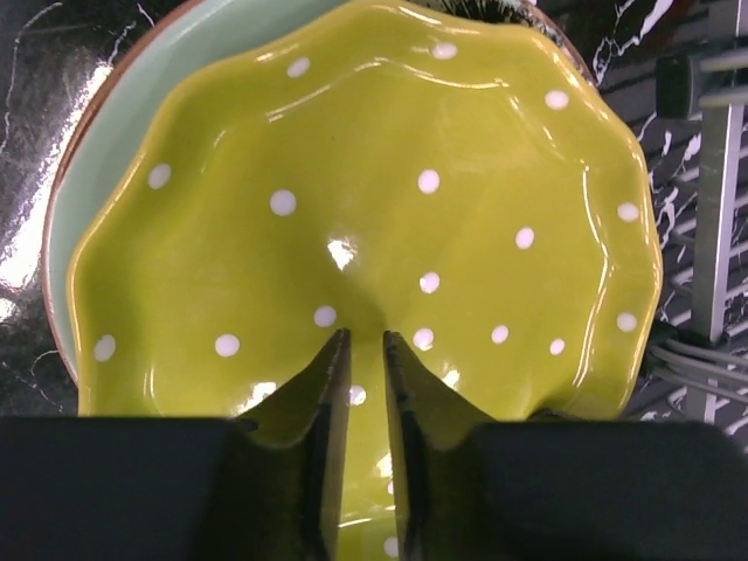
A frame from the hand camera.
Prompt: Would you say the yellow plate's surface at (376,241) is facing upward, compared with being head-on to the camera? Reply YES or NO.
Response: NO

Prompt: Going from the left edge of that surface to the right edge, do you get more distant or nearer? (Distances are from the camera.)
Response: More distant

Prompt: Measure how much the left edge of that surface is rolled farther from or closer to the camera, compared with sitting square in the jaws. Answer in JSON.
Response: {"direction": "closer", "degrees": 17}

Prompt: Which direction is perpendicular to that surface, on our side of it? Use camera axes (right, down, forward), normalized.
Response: [0.29, 0.31, -0.91]

